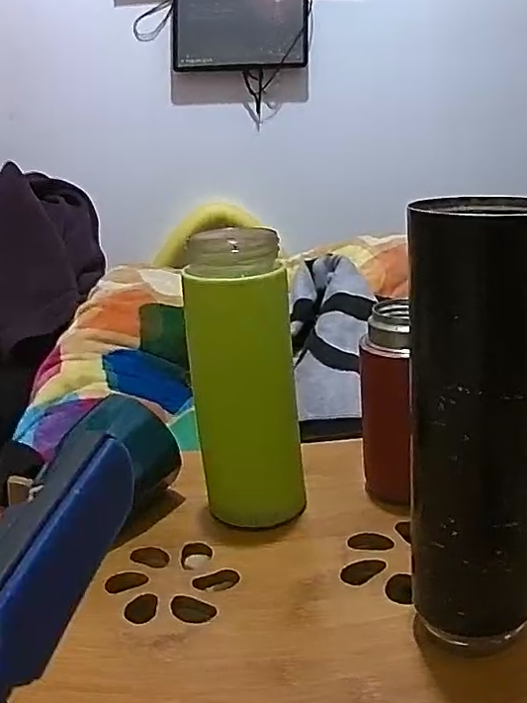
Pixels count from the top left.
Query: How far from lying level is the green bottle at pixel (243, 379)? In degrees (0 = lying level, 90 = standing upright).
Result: 89 deg
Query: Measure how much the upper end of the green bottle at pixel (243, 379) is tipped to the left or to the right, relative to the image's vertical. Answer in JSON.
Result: {"direction": "left", "degrees": 7}
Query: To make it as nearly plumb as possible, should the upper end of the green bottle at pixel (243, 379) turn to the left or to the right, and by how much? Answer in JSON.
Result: {"turn": "right", "degrees": 1}
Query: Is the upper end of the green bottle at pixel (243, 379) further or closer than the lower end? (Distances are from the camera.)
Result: Closer
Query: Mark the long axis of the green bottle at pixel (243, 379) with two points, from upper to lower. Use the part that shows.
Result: (229, 229) and (264, 527)
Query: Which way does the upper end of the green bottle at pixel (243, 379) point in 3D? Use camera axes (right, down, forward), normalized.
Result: (-0.09, -0.94, -0.32)
